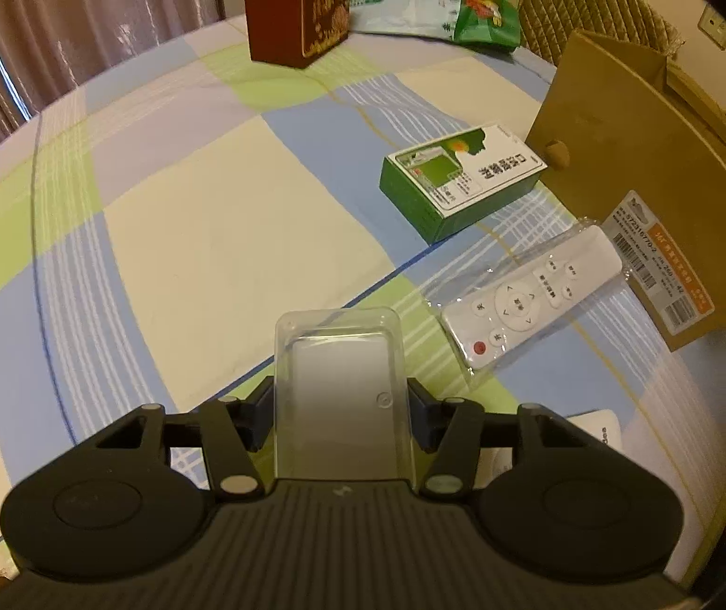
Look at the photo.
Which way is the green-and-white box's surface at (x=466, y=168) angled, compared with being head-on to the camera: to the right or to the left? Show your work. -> Normal (right, down, forward): x=0.11, y=-0.38, z=-0.92
Result: Right.
